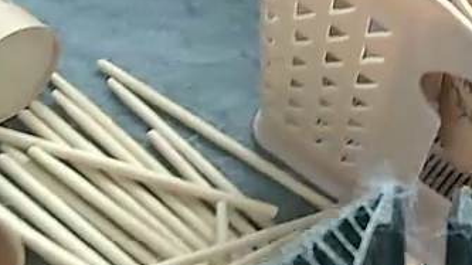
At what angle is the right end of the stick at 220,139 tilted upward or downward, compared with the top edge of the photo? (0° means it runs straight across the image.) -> 32 degrees down
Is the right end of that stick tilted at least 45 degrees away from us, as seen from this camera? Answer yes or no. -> no
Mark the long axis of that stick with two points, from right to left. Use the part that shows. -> 332,208 and 97,63
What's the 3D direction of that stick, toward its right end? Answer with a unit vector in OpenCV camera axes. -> (0.79, 0.52, -0.32)
